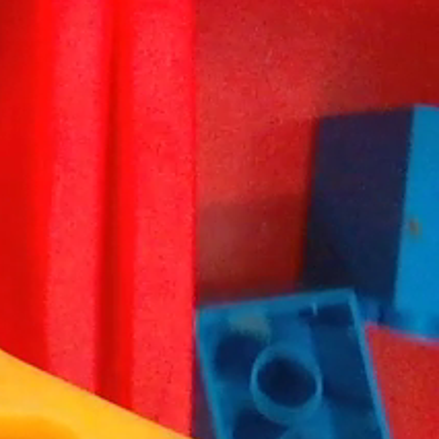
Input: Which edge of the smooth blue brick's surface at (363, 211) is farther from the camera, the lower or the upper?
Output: upper
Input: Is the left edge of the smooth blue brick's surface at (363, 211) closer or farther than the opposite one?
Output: farther
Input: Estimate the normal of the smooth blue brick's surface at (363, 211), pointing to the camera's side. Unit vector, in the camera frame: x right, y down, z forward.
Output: x=-0.90, y=-0.13, z=-0.42
